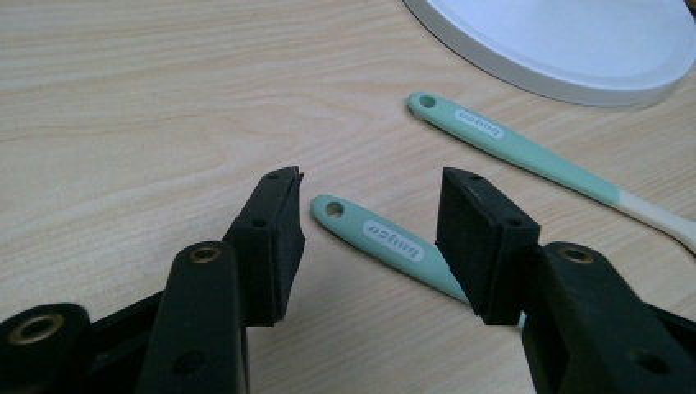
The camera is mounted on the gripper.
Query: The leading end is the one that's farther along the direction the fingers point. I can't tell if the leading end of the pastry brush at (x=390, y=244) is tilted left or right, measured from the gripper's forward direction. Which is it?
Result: left
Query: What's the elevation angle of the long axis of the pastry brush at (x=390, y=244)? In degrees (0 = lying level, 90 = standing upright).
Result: 1°
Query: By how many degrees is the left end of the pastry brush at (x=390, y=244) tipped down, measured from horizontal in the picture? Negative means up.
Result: -30
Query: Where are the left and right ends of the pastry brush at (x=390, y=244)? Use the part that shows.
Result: (x=313, y=199) and (x=475, y=294)
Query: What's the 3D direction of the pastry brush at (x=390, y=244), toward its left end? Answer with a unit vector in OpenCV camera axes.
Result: (-0.86, -0.50, 0.12)
